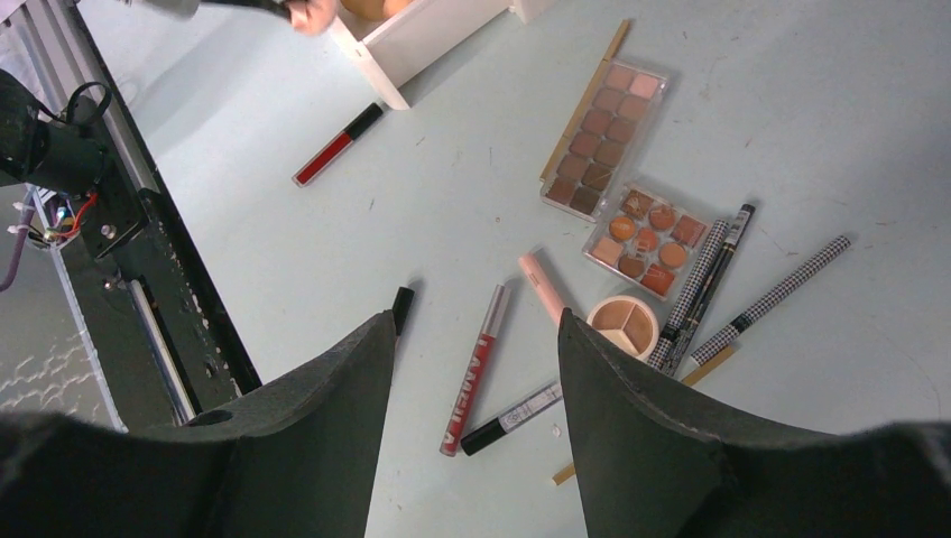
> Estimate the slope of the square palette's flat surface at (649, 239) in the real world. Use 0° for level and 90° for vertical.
1 degree
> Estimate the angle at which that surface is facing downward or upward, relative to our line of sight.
upward by 15 degrees
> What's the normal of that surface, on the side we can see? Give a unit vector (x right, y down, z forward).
x=-0.28, y=-0.20, z=-0.94
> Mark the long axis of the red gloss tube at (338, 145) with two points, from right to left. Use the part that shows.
(381, 107) and (296, 183)
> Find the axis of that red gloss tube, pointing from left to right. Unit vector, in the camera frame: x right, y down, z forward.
x=0.76, y=-0.64, z=-0.09
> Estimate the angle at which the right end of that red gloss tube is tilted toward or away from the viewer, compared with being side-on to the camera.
toward the viewer by 8 degrees
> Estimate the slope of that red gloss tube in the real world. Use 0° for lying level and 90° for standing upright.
2 degrees
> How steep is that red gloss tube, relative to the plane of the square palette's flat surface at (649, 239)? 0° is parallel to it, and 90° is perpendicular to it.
0 degrees
